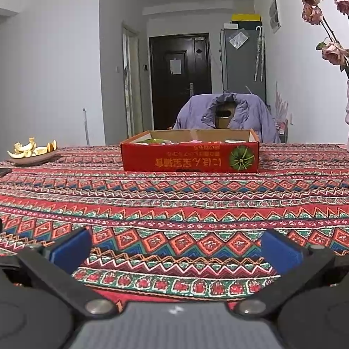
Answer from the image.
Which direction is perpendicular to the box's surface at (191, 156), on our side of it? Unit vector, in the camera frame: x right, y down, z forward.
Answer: (-0.21, 0.33, -0.92)
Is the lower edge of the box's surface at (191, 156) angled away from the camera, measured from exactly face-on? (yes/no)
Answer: yes
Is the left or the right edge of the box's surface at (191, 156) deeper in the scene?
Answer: left
